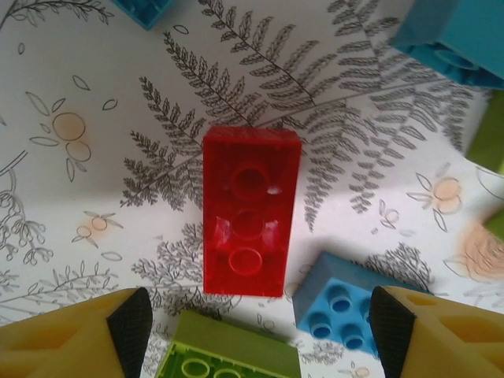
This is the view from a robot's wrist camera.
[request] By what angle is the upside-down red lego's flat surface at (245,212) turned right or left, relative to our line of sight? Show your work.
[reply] Normal (right, down, forward): [0.00, 0.39, -0.92]
Result: 1° left
